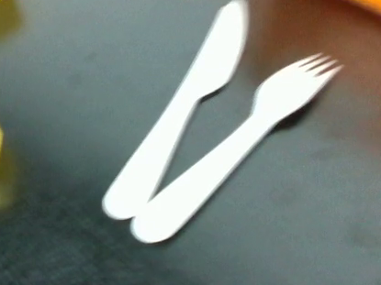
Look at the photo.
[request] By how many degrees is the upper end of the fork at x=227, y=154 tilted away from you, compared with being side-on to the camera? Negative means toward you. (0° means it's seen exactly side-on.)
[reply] 29
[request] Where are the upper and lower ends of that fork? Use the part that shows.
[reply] x=325, y=51 and x=141, y=244
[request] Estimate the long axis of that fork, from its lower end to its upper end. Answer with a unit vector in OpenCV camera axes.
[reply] x=0.63, y=-0.65, z=0.44
